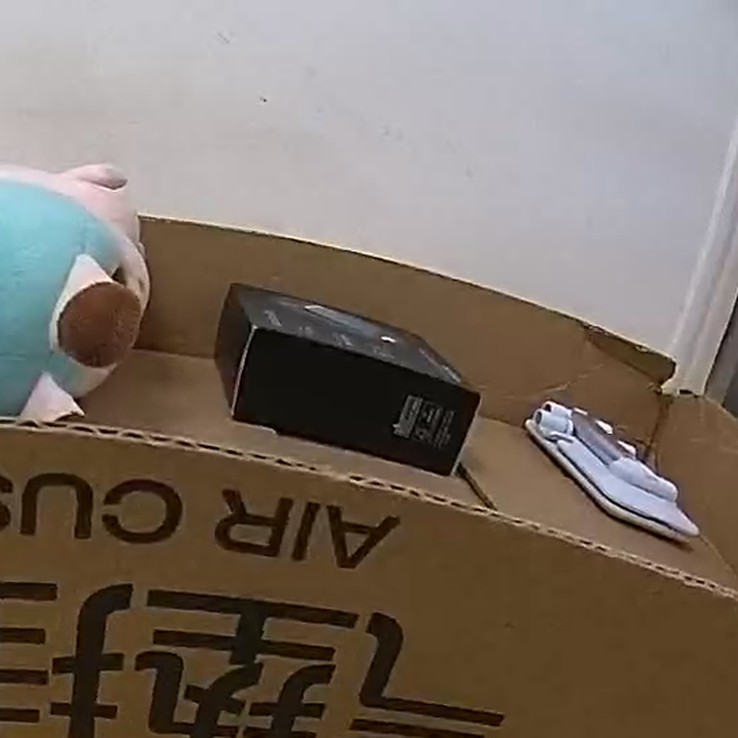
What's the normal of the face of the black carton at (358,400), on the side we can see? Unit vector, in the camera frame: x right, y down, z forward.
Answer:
x=0.20, y=0.28, z=-0.94
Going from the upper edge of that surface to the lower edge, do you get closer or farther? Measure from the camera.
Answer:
Farther.
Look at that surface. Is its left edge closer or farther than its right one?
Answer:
Closer.
